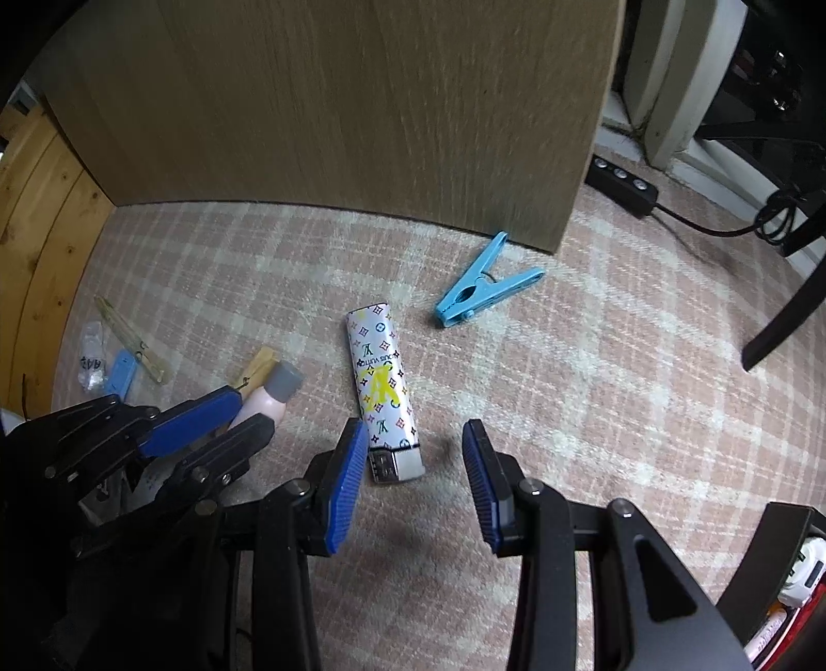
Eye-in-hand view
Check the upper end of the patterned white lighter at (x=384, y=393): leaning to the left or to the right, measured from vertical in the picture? Left
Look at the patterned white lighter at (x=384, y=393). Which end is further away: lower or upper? Upper
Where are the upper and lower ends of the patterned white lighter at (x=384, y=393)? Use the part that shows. (x=368, y=304) and (x=402, y=481)
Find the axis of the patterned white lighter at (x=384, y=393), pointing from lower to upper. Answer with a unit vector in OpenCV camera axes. [-0.20, -0.93, 0.30]
